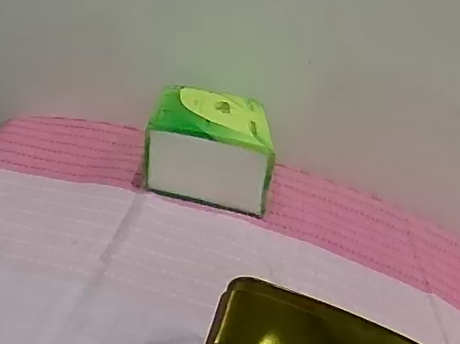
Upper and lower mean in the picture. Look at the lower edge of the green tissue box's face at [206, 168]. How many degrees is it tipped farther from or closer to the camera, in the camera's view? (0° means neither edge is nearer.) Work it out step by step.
Normal (right, down, forward): (0.00, 0.35, -0.94)
Result: Farther by 20 degrees
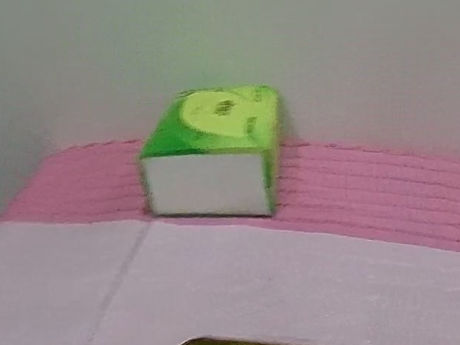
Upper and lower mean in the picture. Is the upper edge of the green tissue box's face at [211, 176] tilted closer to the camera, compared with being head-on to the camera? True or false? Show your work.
Normal (right, down, forward): (-0.12, 0.48, -0.87)
Result: True
